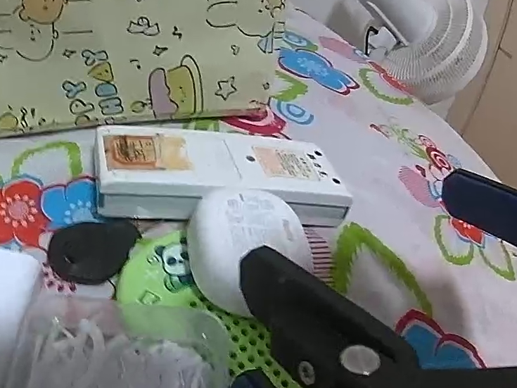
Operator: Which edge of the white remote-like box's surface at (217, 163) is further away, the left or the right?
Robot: The right edge.
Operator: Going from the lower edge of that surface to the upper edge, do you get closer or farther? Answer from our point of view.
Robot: Farther.
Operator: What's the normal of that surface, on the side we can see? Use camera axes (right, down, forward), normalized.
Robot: x=0.31, y=-0.76, z=-0.57
